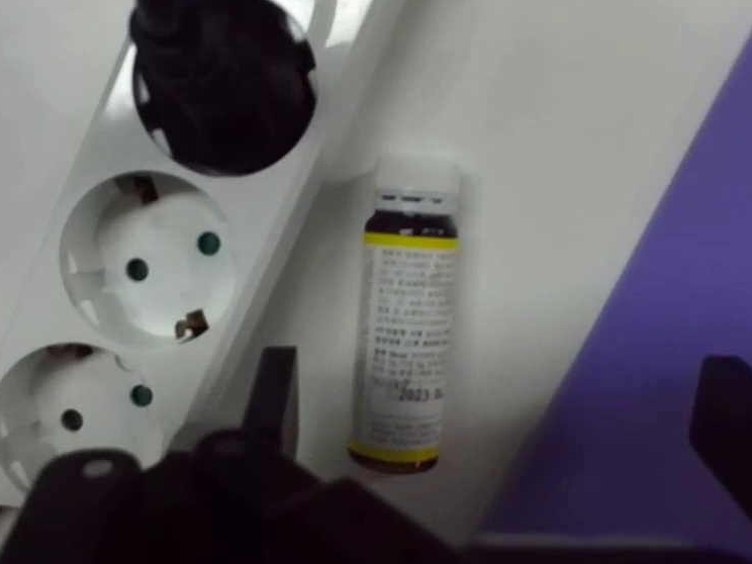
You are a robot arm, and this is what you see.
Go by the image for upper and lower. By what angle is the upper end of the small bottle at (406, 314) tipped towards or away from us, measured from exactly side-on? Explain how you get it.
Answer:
Ends: upper (419, 157); lower (393, 473)
Axis, lower to upper (right, down, forward): x=0.08, y=-0.99, z=-0.07
Result: 7 degrees towards
